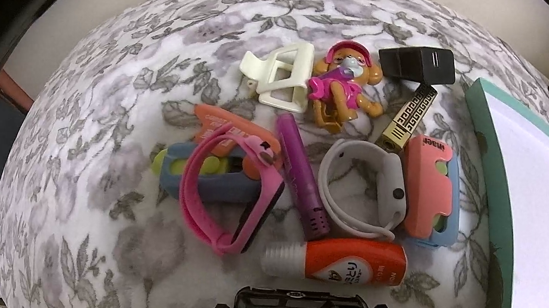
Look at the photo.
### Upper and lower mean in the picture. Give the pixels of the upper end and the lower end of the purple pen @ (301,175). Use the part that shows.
(282,113) and (320,238)

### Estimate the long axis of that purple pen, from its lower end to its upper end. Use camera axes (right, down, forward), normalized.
(-0.23, -0.84, 0.49)

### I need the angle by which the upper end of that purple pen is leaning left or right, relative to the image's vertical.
17° left

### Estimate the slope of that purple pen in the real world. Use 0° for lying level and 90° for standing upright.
0°

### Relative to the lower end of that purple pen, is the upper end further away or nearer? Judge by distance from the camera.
Further away

